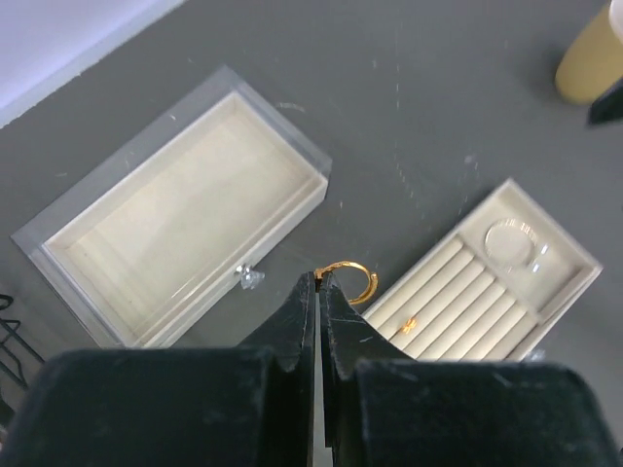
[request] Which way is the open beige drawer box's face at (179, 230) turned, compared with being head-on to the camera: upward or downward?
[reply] Upward
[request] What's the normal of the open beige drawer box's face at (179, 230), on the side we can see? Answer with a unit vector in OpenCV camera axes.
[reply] [0.03, -0.22, -0.98]
